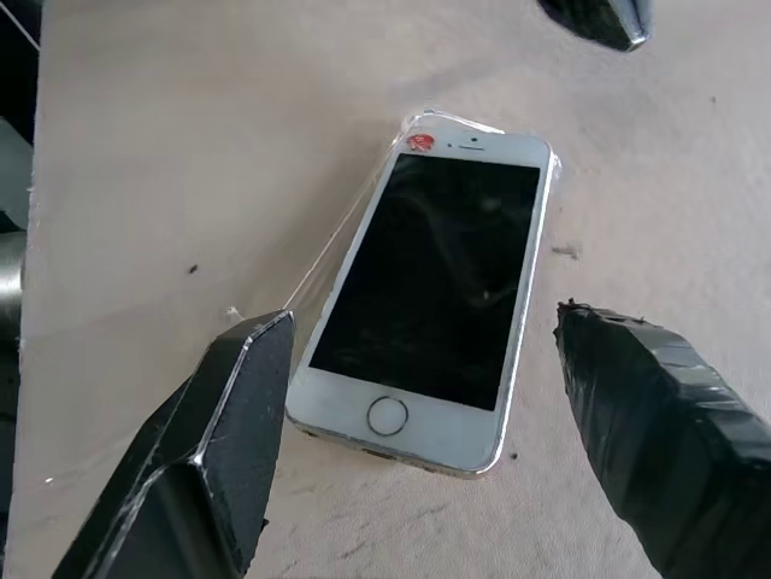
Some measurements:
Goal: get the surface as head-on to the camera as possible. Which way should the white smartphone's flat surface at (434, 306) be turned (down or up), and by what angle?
Turn it 30 deg down.
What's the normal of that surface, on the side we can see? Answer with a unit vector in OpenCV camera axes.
(-0.07, -0.53, -0.85)
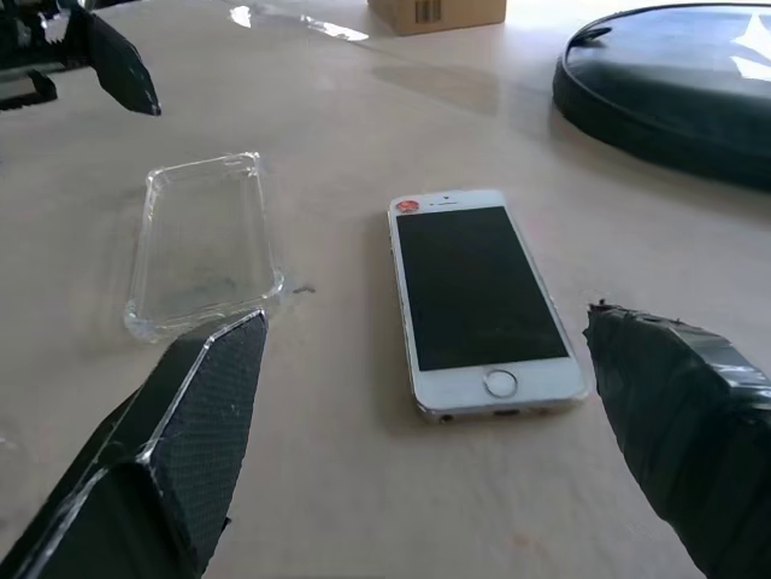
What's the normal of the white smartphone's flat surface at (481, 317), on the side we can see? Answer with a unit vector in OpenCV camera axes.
(-0.06, -0.71, -0.70)
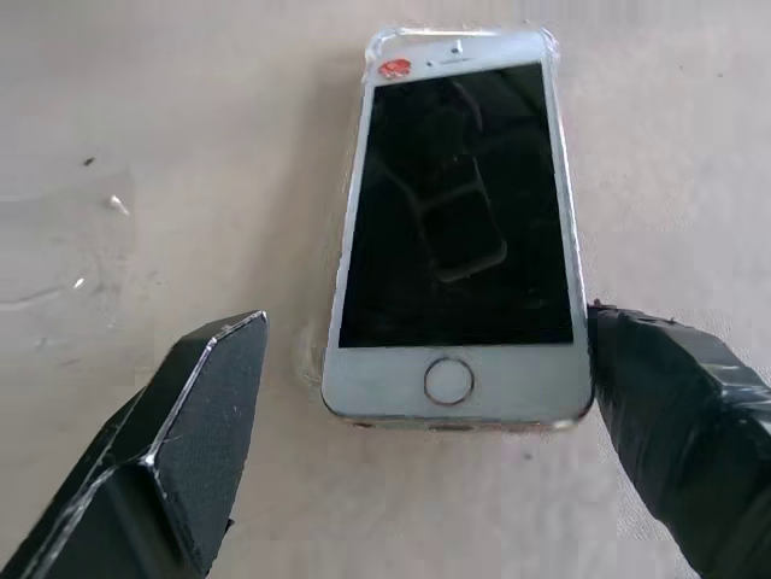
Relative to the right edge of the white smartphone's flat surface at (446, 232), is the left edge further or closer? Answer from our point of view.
Further.
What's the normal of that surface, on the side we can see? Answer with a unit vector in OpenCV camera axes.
(-0.22, -0.46, -0.86)
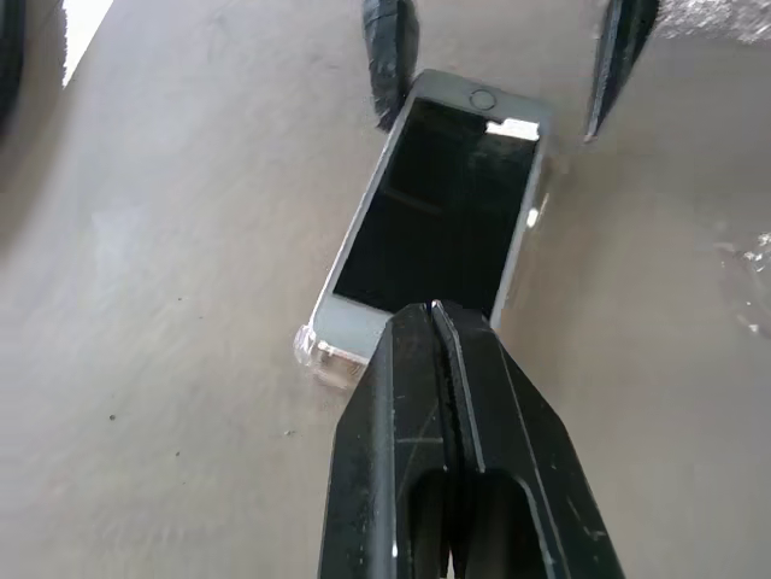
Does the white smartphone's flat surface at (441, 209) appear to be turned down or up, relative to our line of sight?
Up.
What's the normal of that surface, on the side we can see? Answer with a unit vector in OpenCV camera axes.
(0.01, -0.39, -0.92)
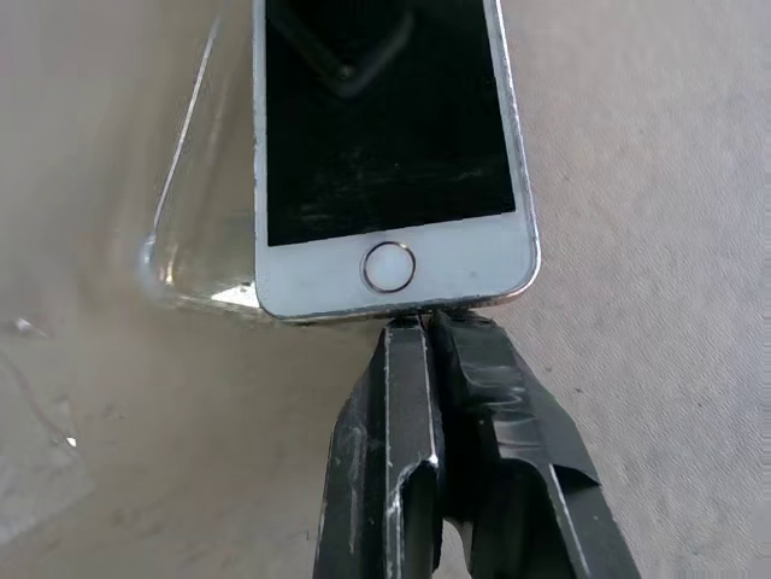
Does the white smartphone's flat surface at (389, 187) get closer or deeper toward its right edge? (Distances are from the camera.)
Closer.
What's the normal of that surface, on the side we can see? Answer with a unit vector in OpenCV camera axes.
(-0.18, -0.20, -0.96)
